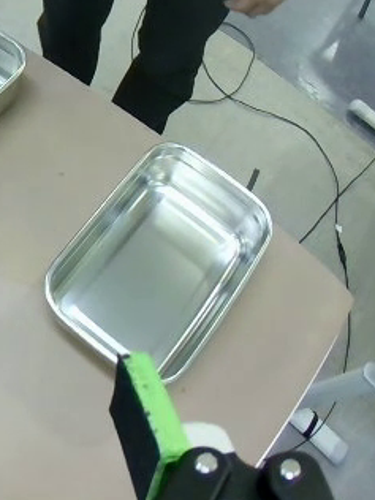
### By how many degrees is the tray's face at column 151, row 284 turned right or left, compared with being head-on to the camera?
15° right

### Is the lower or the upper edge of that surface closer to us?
Lower

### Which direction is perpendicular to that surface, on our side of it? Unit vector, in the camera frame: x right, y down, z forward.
[0.30, -0.35, -0.89]

